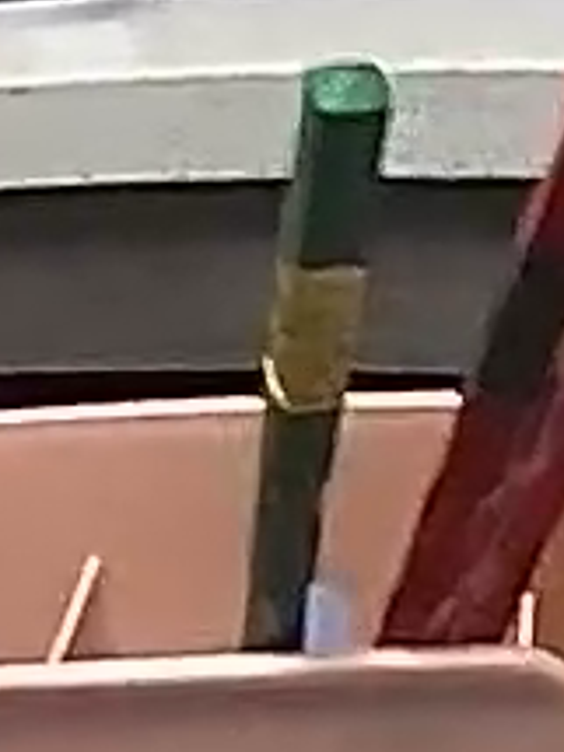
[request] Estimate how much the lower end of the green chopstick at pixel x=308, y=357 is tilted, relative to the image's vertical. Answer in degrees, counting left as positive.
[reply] 8
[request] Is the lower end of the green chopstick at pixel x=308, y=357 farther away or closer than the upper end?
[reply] Farther away
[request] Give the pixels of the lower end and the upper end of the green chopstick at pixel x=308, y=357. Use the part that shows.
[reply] x=270, y=653 and x=352, y=63
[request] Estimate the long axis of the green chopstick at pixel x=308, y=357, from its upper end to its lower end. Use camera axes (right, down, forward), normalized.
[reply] [-0.07, 0.68, 0.73]
